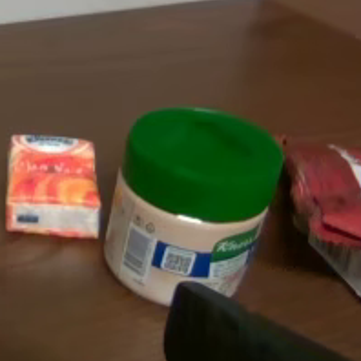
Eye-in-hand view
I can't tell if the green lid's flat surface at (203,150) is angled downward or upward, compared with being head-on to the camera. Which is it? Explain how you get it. Normal (right, down, forward): x=0.15, y=-0.77, z=-0.63
Result: upward
